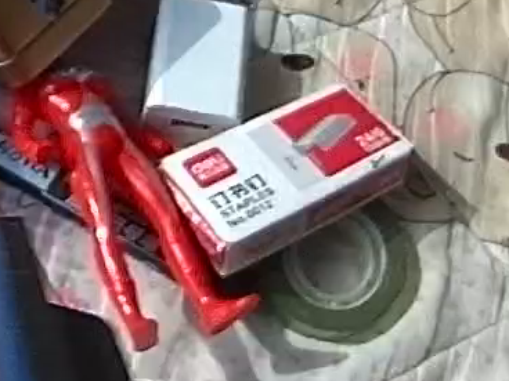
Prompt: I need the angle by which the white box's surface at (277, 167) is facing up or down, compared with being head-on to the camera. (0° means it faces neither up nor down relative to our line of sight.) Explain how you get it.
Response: Normal (right, down, forward): [0.06, -0.67, -0.74]
Result: up by 44 deg

